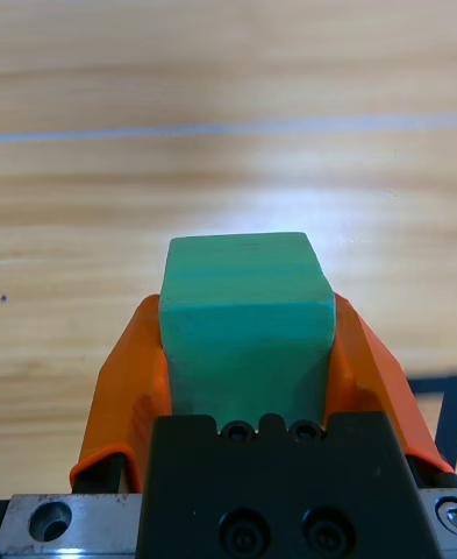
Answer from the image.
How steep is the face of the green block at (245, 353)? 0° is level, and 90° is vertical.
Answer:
4 degrees
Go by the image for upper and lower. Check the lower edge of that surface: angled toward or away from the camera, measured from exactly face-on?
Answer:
Away
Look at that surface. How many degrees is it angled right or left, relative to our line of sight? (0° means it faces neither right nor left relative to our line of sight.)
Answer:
Right by 4 degrees
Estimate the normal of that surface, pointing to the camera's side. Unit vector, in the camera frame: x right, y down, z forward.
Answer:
(0.02, 0.43, -0.90)
